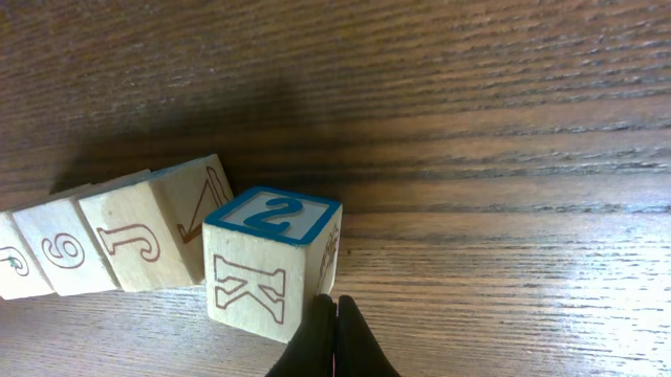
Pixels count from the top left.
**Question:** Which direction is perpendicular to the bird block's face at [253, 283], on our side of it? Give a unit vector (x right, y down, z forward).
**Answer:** (-0.24, 0.24, -0.94)

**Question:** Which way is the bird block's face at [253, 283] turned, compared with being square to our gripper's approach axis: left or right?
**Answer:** left

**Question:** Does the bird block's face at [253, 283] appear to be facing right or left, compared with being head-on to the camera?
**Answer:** left

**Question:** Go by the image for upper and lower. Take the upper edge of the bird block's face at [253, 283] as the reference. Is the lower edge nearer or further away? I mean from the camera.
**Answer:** further away

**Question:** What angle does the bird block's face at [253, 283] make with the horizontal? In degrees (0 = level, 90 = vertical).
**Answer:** 5 degrees

